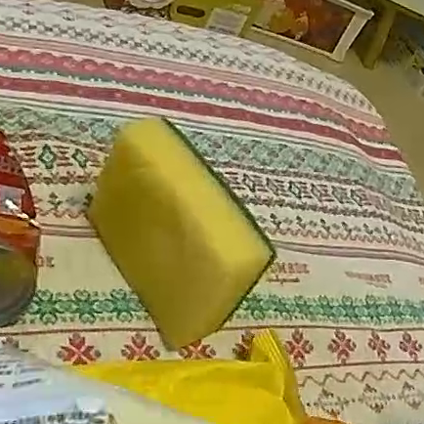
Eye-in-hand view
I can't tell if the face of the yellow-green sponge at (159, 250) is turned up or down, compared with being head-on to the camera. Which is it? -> Down
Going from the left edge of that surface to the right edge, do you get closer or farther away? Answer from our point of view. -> Closer
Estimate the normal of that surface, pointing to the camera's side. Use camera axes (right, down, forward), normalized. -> (-0.71, 0.18, -0.68)
